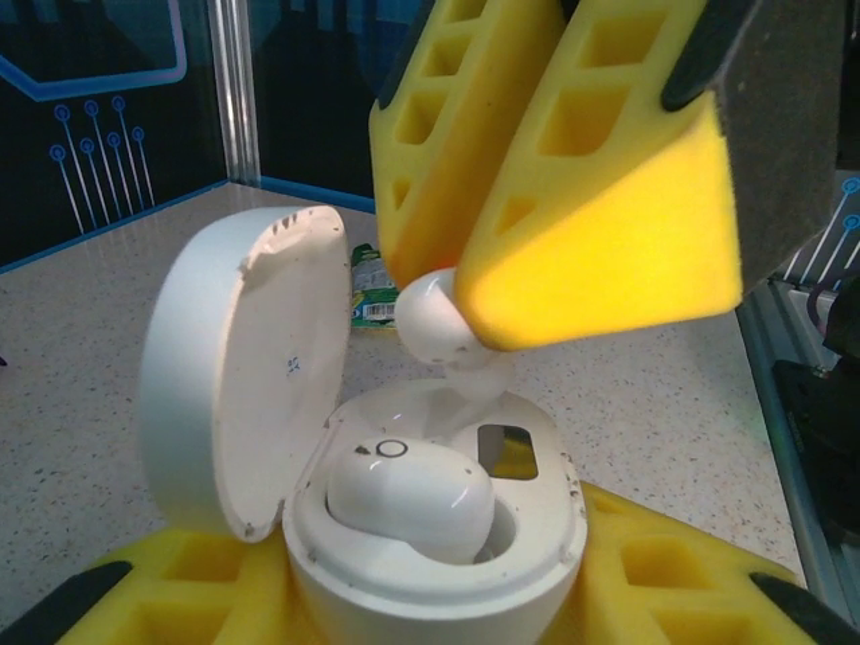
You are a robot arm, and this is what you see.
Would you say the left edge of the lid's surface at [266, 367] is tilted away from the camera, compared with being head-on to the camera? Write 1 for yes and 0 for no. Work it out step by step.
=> Normal (right, down, forward): x=1.00, y=0.04, z=-0.07
Result: 0
